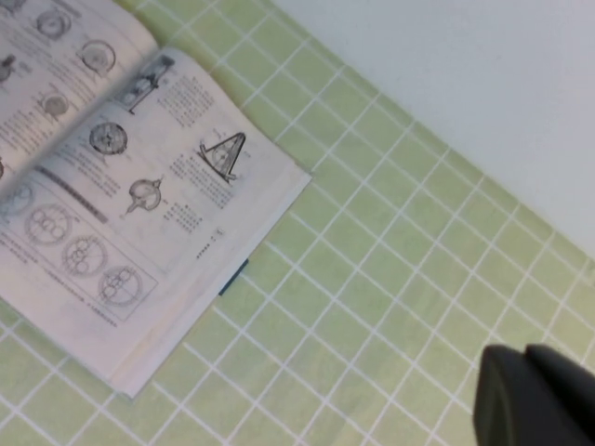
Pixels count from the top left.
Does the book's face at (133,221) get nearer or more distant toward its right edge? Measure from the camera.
More distant.
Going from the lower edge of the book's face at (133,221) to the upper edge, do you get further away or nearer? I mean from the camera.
Further away.
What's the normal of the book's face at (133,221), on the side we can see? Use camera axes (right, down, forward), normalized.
x=0.43, y=-0.22, z=-0.87
